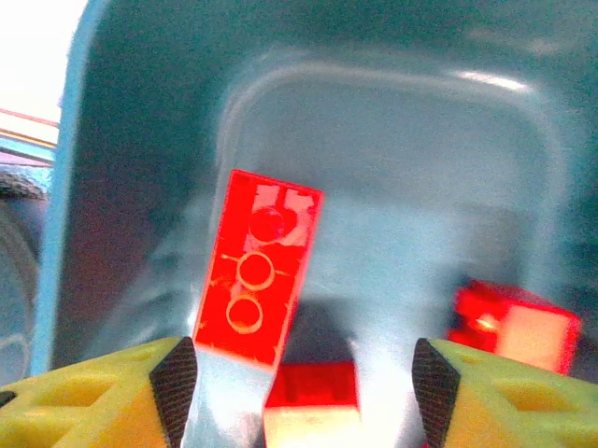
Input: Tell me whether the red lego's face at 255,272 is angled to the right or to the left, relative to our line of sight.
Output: Left
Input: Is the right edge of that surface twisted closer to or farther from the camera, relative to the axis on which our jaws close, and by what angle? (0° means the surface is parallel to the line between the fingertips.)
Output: Closer by 6°
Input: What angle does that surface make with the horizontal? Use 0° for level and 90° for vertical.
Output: 1°
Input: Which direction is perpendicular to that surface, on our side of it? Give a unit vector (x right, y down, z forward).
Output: (-0.12, 0.06, -0.99)
